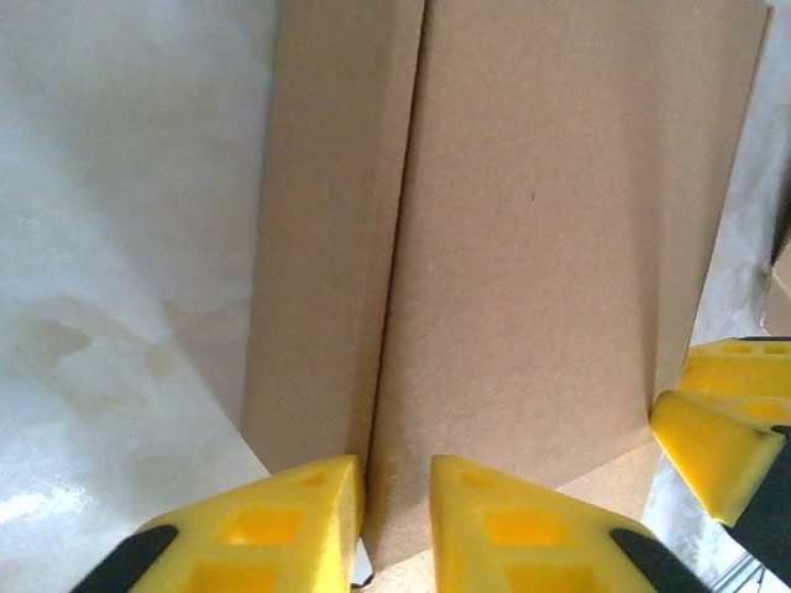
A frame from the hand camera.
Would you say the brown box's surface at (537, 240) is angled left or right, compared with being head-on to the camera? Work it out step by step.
Normal (right, down, forward): x=0.62, y=0.20, z=-0.76
Result: Right

